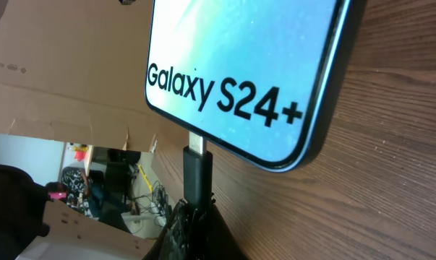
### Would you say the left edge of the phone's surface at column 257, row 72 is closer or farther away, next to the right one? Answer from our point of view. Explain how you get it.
Normal (right, down, forward): x=-0.72, y=0.00, z=-0.69
Result: farther away

